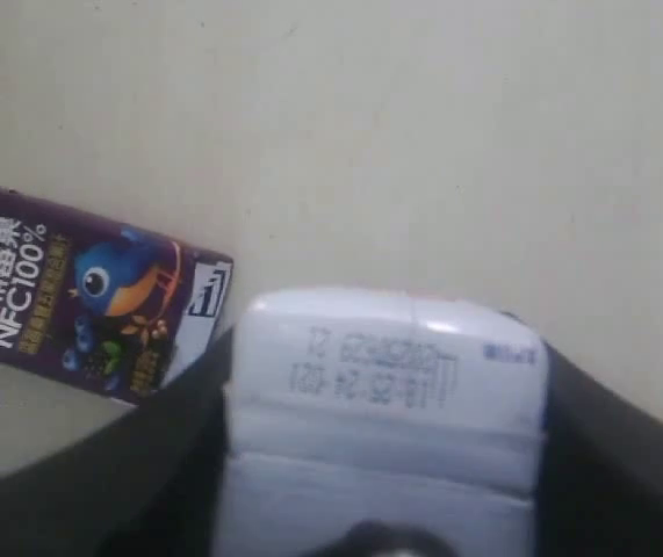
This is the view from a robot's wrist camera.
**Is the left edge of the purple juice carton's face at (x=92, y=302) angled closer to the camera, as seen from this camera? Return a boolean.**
False

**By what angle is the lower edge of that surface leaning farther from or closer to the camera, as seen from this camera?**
2 degrees closer

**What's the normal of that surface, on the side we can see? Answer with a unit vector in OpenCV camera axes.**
[-0.21, -0.05, -0.98]

